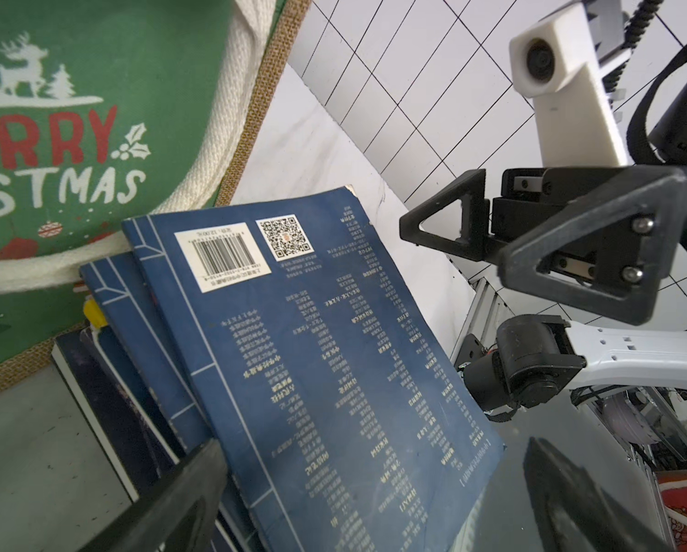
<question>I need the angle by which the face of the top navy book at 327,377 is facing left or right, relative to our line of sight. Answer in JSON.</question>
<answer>{"direction": "right", "degrees": 25}</answer>
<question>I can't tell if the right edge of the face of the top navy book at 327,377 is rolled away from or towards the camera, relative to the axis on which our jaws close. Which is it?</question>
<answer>Away.</answer>
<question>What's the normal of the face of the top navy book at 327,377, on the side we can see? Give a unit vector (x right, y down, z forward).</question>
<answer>x=0.46, y=-0.46, z=-0.76</answer>
